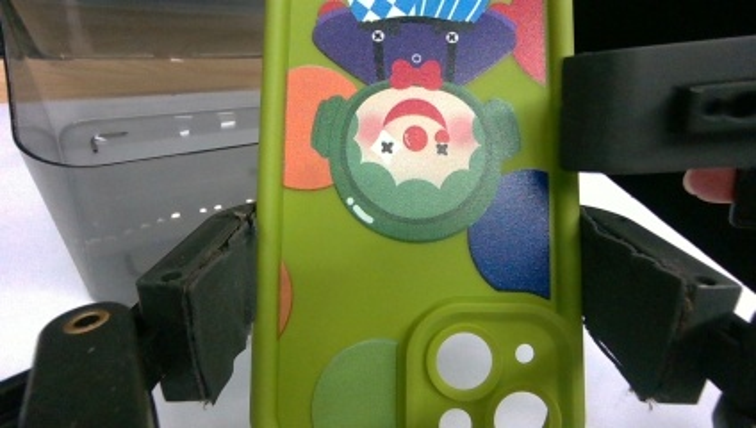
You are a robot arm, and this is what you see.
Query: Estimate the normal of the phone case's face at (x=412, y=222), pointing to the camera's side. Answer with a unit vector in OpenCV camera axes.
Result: (0.02, -0.10, -1.00)
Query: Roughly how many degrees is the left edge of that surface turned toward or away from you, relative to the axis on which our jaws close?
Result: 1 degree toward
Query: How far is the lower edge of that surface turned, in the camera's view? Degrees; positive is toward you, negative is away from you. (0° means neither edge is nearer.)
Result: 4
